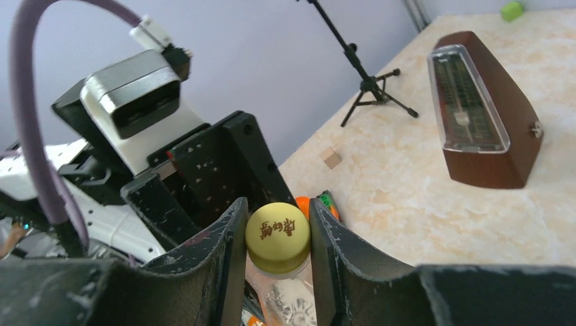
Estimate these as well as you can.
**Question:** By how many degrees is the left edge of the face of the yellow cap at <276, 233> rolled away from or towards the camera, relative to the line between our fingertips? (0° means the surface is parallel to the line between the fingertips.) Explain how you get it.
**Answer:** Normal (right, down, forward): x=0.01, y=-0.56, z=-0.83
Line between the fingertips: x=1.00, y=0.01, z=0.01
Result: 0°.

